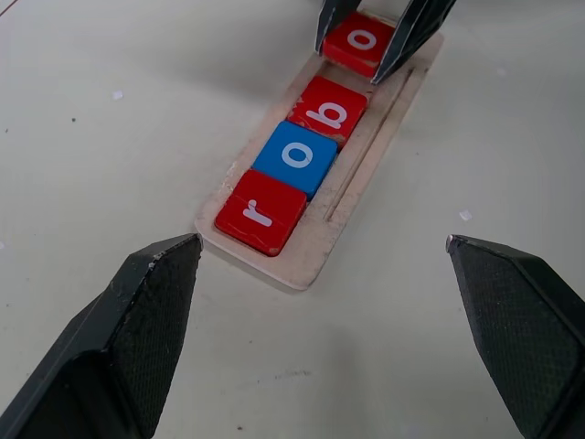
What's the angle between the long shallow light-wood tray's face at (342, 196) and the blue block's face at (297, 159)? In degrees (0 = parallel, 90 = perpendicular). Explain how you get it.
Normal (right, down, forward): [0.13, -0.31, -0.94]
Other normal: [0.01, -0.39, -0.92]
Result: 9 degrees
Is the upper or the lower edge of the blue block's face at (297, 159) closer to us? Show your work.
Normal (right, down, forward): [0.01, -0.39, -0.92]
Result: lower
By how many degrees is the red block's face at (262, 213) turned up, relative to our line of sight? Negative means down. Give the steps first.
Normal (right, down, forward): [-0.02, -0.36, -0.93]
Result: 22
